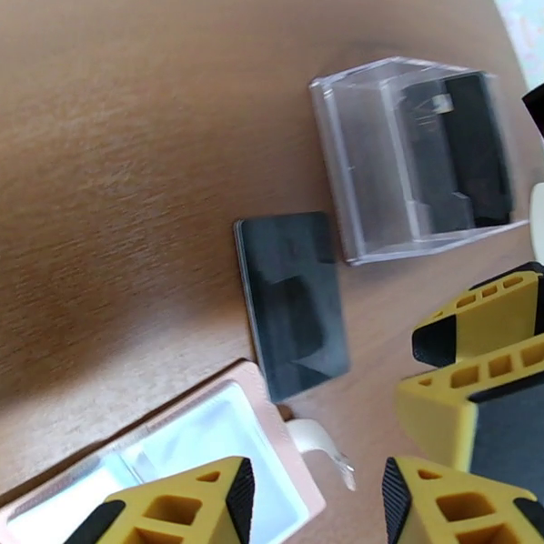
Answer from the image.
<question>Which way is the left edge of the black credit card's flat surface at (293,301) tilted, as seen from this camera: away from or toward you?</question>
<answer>toward</answer>
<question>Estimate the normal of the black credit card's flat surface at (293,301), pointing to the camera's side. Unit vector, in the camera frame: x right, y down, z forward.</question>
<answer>x=0.53, y=-0.01, z=-0.85</answer>
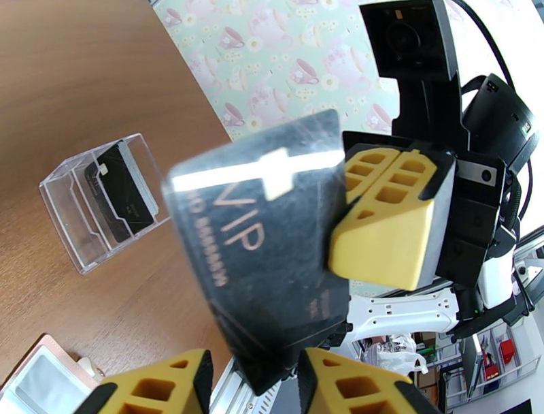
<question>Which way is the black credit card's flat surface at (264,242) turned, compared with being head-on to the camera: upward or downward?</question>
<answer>down</answer>
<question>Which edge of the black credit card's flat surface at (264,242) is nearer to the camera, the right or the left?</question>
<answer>left</answer>
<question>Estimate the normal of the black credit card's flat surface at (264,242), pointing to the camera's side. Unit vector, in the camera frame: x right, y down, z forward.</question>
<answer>x=0.63, y=0.22, z=-0.74</answer>
